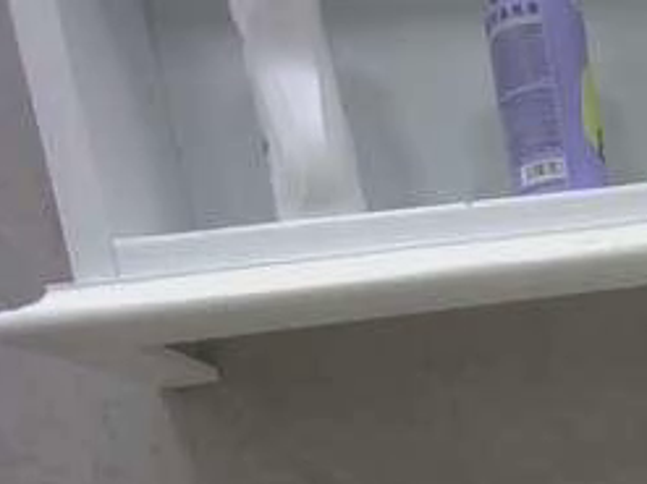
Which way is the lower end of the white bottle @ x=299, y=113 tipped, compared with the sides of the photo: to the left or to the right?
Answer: Right
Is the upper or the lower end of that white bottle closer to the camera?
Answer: Lower
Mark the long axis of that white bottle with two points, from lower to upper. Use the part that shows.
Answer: x=325, y=215 and x=269, y=1
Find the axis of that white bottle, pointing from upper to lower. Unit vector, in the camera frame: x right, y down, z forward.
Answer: (0.17, 0.93, -0.32)
